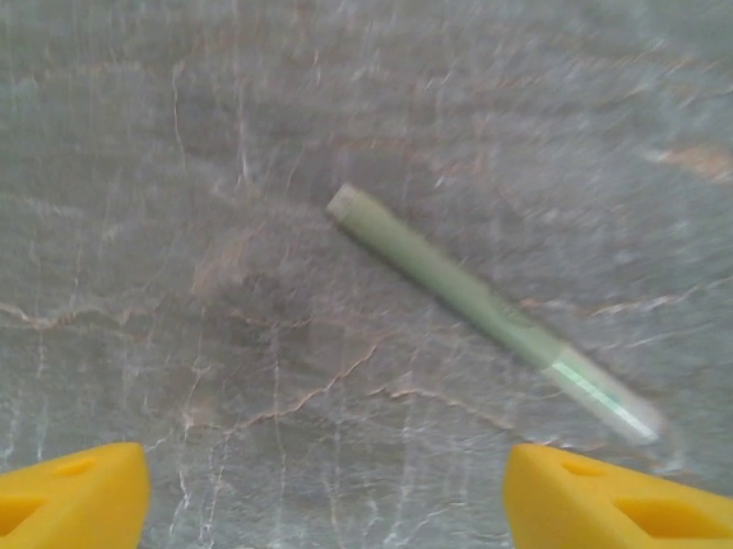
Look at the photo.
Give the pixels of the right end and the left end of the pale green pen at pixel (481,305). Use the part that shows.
(658,438) and (334,195)
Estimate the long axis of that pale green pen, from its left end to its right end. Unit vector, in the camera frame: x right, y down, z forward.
(0.79, 0.59, 0.16)
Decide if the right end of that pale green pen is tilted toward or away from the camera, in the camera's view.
away
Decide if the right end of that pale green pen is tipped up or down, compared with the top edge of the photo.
down
